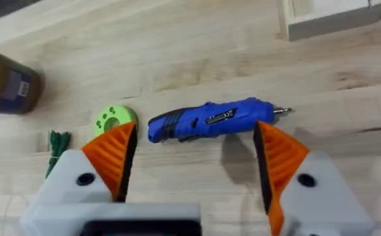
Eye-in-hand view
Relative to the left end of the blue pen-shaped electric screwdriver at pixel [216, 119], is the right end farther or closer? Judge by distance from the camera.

closer

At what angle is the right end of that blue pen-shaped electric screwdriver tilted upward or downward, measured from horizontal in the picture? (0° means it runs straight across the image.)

up by 8 deg

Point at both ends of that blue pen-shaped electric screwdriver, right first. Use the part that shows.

[291, 108] and [147, 130]

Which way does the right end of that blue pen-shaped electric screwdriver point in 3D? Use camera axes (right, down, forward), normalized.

x=0.91, y=-0.15, z=-0.39

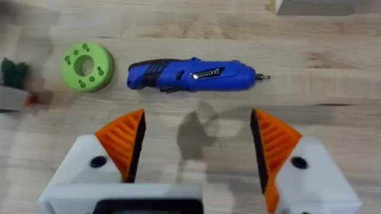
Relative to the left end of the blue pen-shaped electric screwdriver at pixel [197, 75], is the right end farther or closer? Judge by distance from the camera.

closer

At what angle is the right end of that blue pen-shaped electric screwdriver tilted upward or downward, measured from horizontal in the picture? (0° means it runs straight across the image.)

down by 2 deg

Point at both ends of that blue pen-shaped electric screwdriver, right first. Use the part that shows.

[269, 78] and [126, 73]

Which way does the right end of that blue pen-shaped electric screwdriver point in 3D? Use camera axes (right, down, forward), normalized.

x=0.98, y=0.06, z=-0.17

